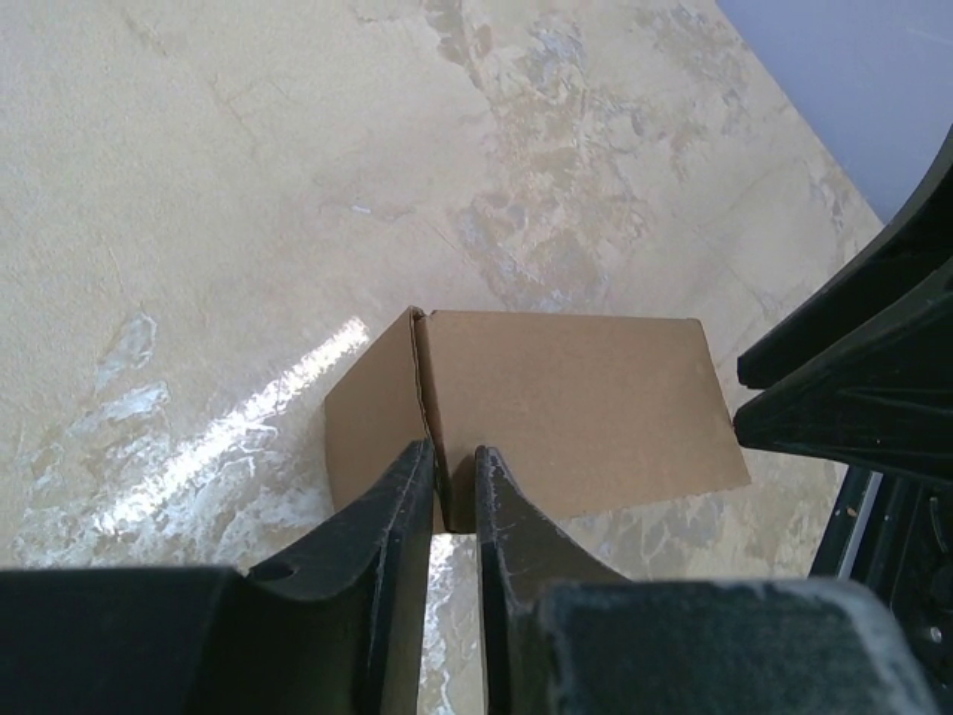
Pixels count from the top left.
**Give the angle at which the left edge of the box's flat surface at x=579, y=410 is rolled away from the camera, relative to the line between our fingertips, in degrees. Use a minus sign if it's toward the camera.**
-25

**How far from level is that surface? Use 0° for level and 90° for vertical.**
2 degrees

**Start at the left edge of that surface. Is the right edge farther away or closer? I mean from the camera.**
farther away

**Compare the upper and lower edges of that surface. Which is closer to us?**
lower

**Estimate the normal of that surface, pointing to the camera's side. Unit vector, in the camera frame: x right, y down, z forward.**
x=0.42, y=-0.32, z=-0.85

